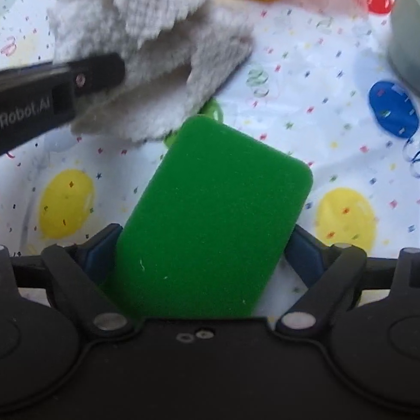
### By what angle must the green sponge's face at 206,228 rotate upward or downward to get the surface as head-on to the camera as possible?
turn it downward by 2°

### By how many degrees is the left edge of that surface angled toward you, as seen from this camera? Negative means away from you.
0

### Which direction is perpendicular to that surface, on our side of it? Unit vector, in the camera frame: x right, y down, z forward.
x=0.00, y=-0.09, z=-1.00

